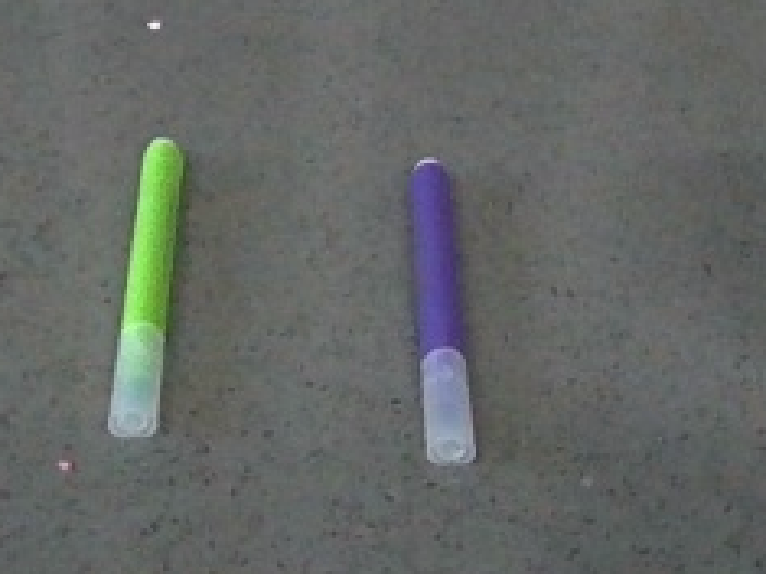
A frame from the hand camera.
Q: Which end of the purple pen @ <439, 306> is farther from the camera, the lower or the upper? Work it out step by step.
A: Ends: upper <428, 158>; lower <450, 462>
Axis, lower to upper (right, down, forward): (-0.02, -0.72, 0.70)
Result: upper
